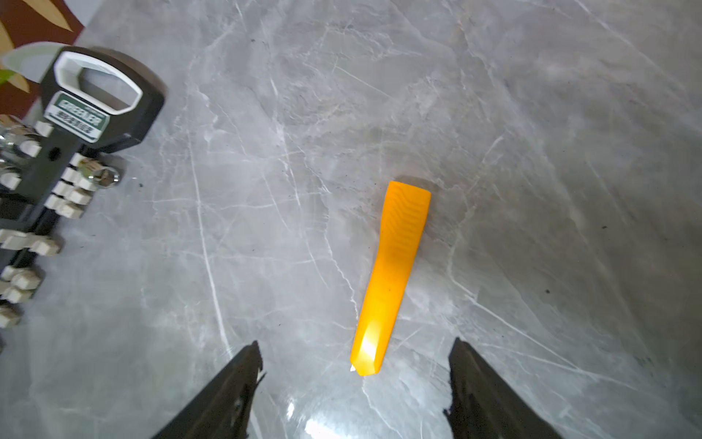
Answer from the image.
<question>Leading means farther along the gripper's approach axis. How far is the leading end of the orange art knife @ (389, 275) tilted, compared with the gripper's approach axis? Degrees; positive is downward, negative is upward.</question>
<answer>-59</answer>
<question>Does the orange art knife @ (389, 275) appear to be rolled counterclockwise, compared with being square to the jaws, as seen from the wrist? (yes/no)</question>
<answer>No.</answer>
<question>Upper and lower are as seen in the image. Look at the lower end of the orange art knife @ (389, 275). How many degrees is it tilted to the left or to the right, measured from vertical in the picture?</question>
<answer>15° left.</answer>
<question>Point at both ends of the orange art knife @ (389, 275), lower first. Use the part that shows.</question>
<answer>(362, 376) and (412, 185)</answer>
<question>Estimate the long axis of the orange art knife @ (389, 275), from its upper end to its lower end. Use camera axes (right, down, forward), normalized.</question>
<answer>[-0.28, 0.96, -0.07]</answer>
